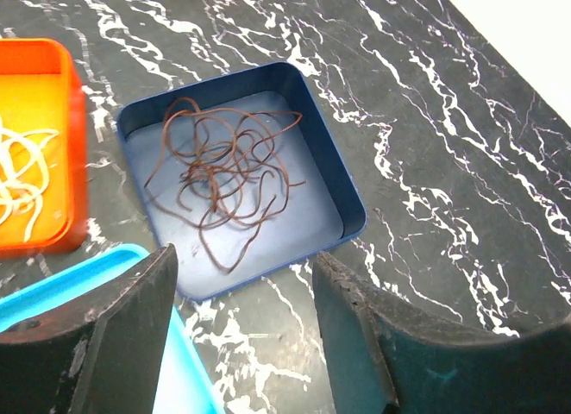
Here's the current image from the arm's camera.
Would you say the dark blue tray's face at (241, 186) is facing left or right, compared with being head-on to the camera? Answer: Right.
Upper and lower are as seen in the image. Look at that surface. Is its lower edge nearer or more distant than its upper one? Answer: Nearer.
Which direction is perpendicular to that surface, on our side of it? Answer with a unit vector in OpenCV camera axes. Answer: (0.26, -0.23, -0.94)
